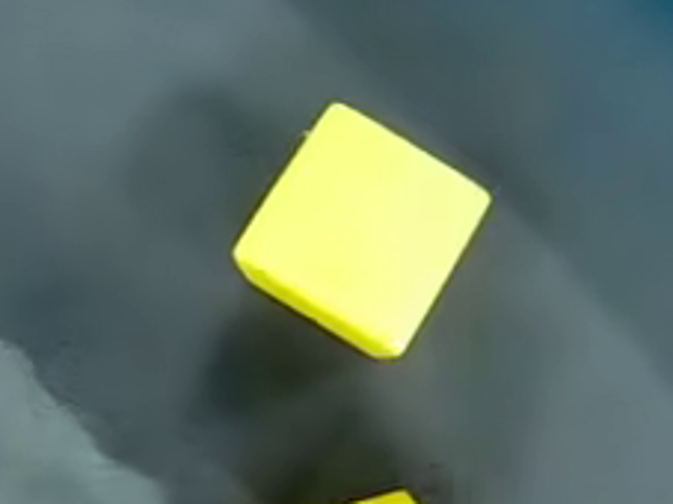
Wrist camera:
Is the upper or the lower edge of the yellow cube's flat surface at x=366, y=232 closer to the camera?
lower
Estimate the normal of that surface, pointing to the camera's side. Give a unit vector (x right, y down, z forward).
(0.05, -0.19, -0.98)
